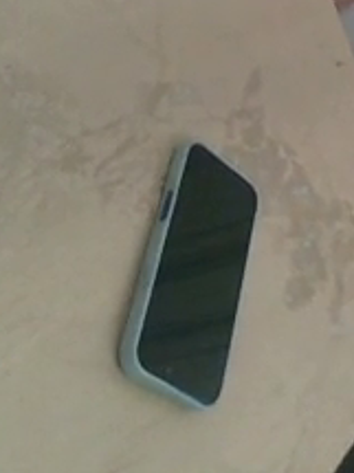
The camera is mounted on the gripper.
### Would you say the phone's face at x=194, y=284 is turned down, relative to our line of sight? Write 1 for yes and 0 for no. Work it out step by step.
Normal (right, down, forward): x=0.72, y=-0.19, z=-0.66
Result: 0

